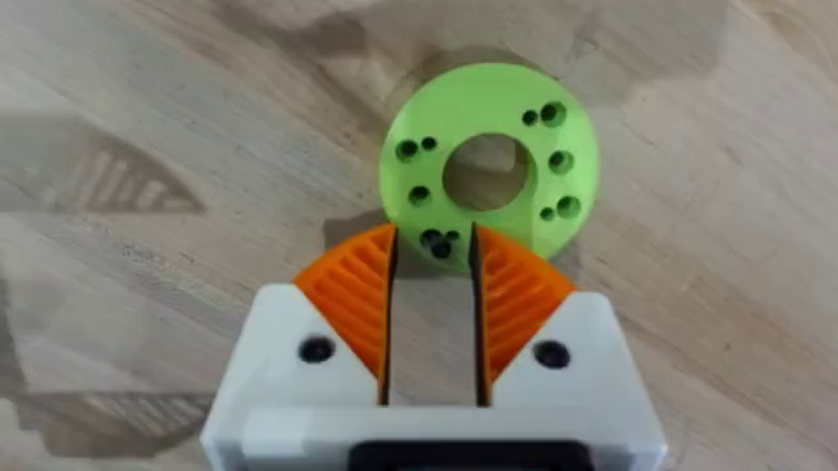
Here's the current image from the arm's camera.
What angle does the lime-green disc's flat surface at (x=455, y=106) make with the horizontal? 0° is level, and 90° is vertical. 3°
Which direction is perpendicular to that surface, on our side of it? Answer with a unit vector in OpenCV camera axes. x=0.06, y=0.38, z=-0.92
